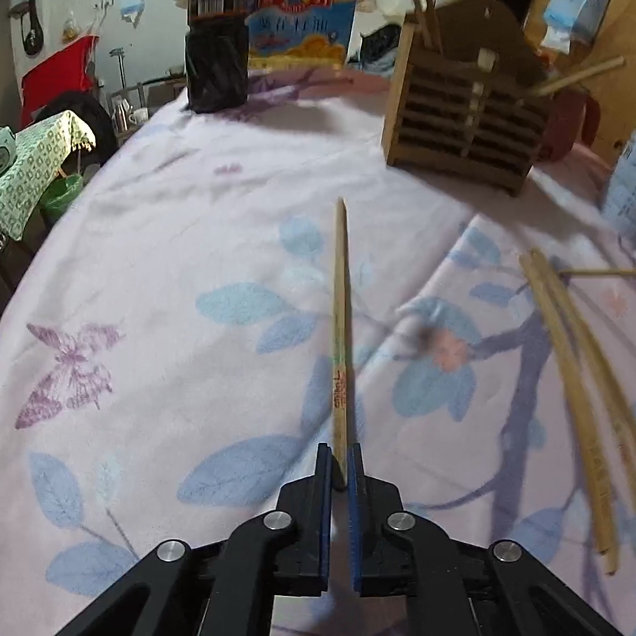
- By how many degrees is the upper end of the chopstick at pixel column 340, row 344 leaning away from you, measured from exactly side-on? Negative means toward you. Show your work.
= Ends: upper column 340, row 198; lower column 339, row 490
Axis, lower to upper (right, down, forward): (0.04, -0.78, 0.62)
Result: 42
